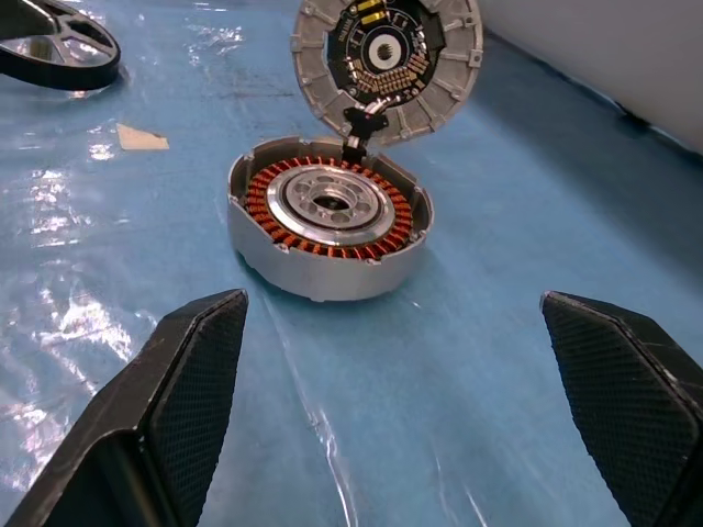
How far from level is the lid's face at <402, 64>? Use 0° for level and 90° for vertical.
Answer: 74°
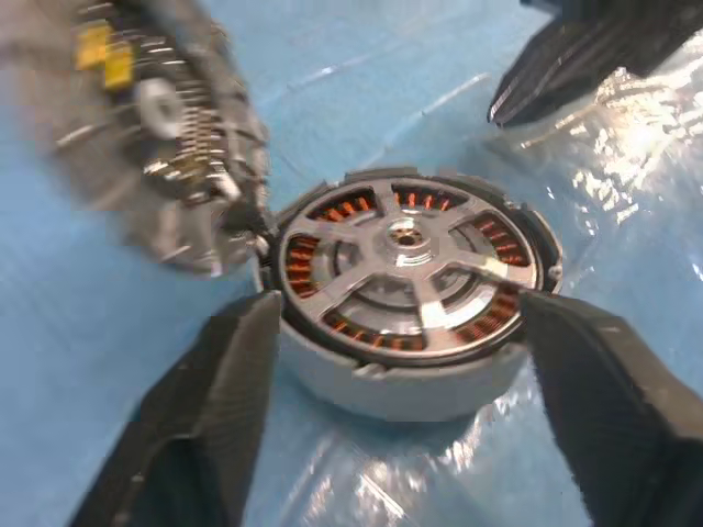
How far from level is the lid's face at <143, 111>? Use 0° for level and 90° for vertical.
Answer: 58°
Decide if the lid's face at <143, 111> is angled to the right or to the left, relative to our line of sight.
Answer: right
